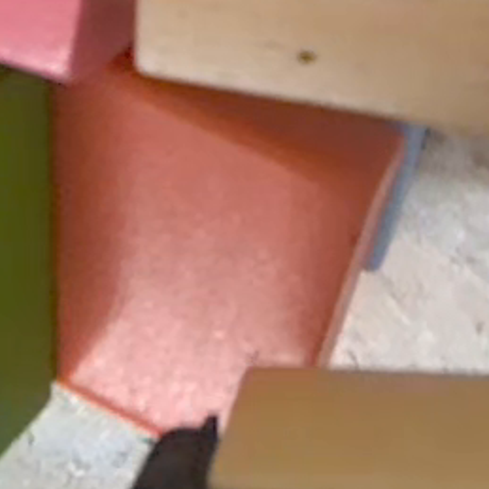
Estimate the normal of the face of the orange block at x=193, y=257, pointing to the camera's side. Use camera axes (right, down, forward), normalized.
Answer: x=-0.30, y=0.41, z=-0.86
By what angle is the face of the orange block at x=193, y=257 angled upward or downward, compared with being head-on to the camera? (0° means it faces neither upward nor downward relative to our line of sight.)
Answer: down by 26 deg
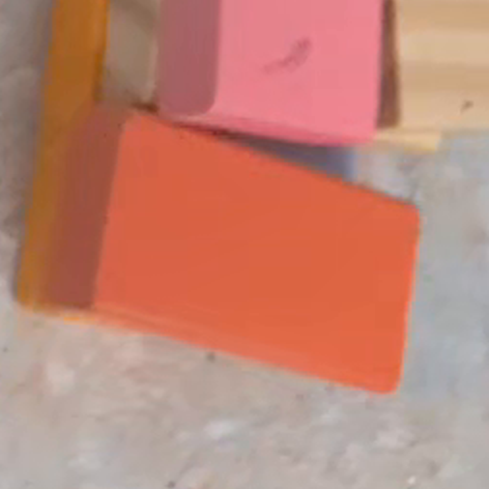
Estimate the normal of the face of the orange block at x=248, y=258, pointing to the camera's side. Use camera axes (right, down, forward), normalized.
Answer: x=0.62, y=0.06, z=-0.79
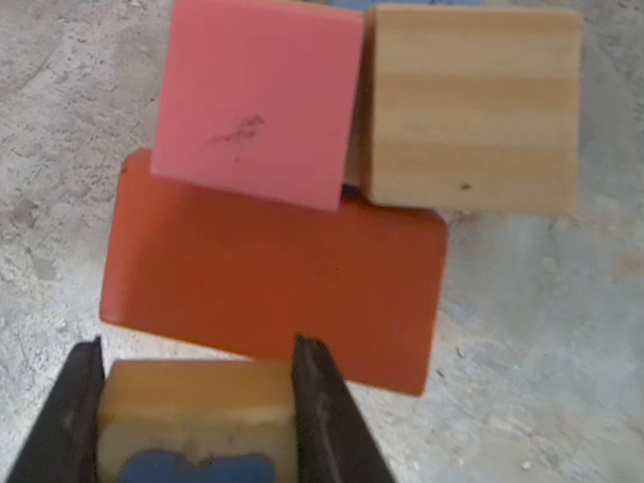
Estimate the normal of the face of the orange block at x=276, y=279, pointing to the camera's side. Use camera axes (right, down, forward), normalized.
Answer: x=0.08, y=0.29, z=-0.95
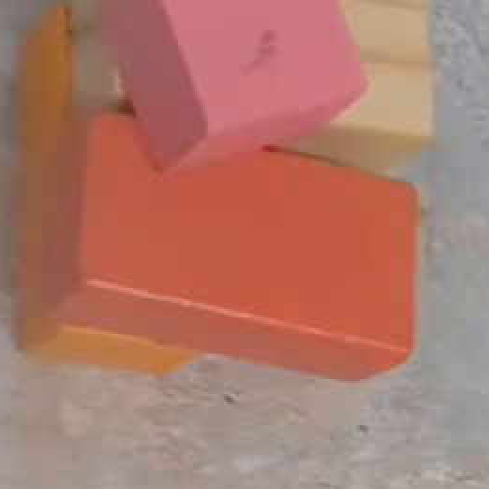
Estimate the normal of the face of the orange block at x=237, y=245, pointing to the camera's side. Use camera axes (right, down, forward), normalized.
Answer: x=0.54, y=-0.32, z=-0.78
